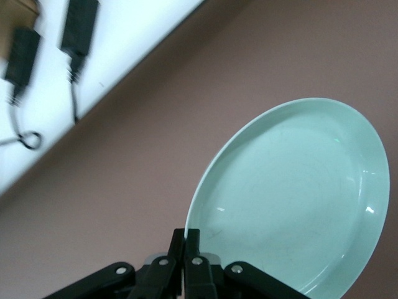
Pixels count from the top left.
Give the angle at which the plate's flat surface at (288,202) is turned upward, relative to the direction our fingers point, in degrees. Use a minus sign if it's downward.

-6

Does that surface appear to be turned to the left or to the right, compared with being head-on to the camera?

to the right

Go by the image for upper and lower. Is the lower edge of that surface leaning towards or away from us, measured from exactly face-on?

away from us

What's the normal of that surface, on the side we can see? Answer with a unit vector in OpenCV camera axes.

[0.26, 0.16, -0.95]

